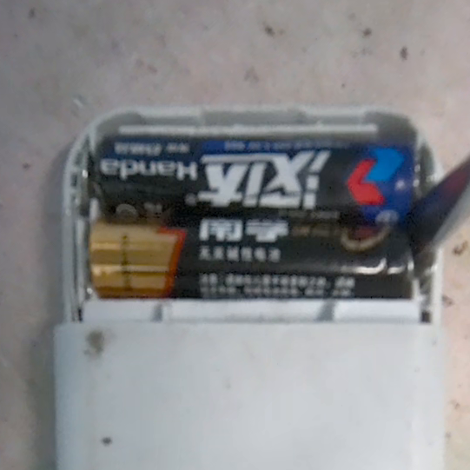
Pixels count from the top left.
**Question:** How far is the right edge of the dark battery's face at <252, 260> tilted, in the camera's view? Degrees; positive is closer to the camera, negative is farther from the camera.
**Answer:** 1

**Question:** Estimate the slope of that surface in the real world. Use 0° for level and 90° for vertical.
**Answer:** 2 degrees

